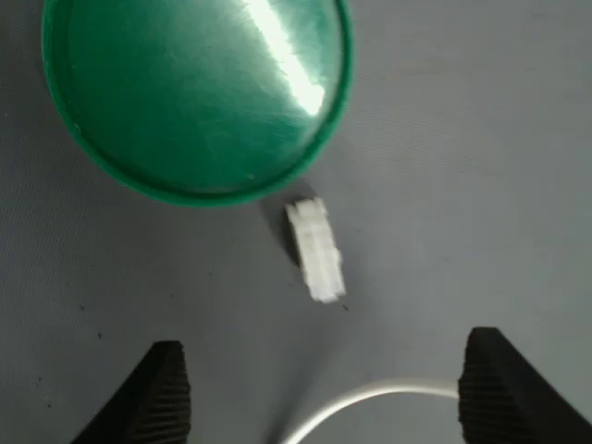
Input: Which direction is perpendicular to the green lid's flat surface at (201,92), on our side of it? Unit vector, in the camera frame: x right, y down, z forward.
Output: x=0.10, y=0.29, z=-0.95
